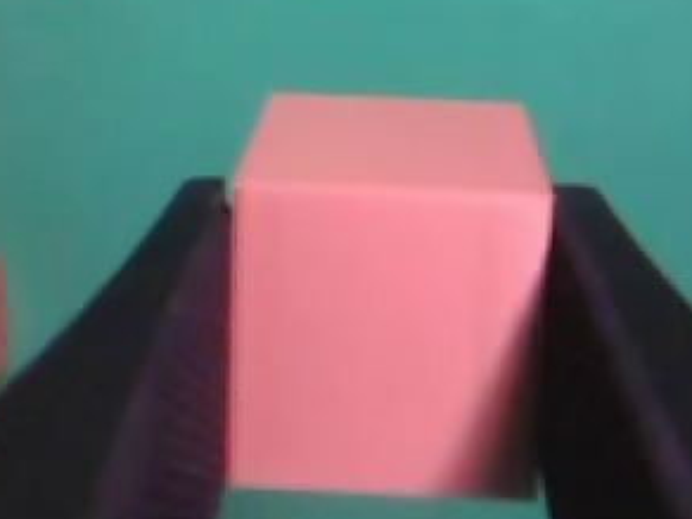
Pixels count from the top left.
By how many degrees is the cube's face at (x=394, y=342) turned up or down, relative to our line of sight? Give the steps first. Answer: Normal (right, down, forward): [-0.09, 0.35, -0.93]
Result: 24 degrees down
